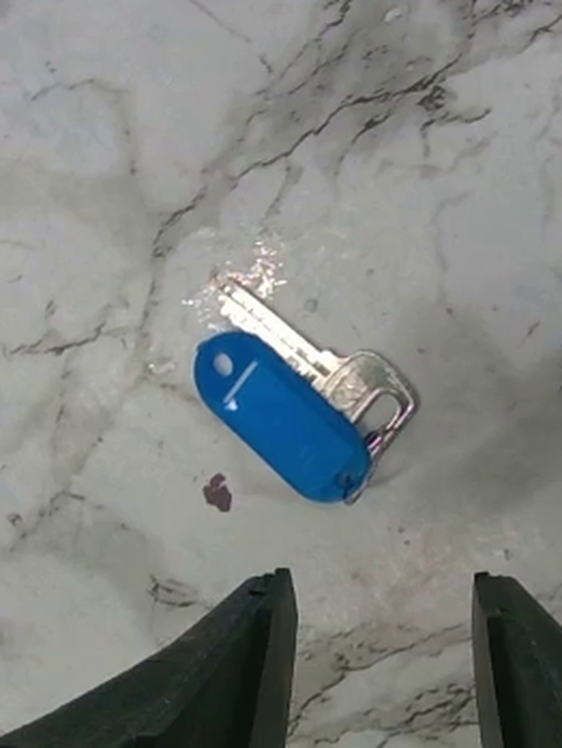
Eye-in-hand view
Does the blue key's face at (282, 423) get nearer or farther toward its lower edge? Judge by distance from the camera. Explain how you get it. Normal (right, down, forward): (-0.44, 0.21, -0.87)
Result: farther
